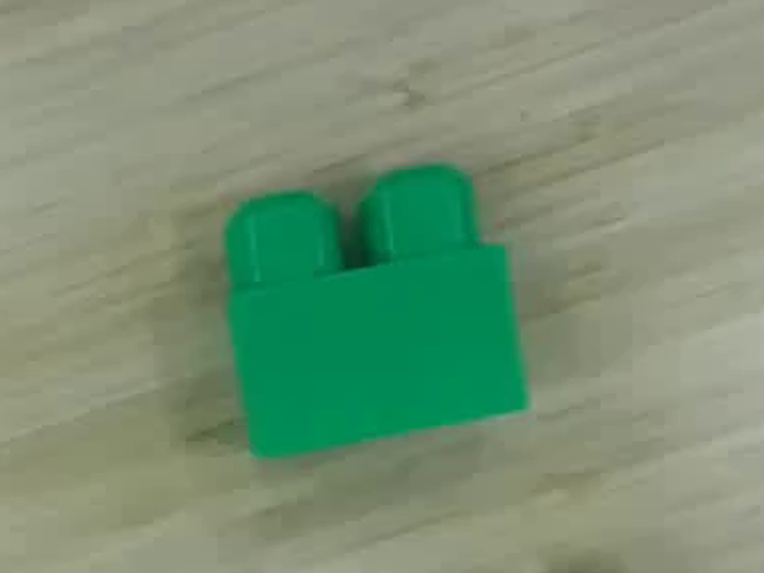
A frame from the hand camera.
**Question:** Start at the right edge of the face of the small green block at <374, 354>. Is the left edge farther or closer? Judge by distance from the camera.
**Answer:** Closer

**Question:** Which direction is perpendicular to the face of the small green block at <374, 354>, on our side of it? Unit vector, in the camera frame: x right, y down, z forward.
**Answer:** x=0.21, y=-0.02, z=-0.98

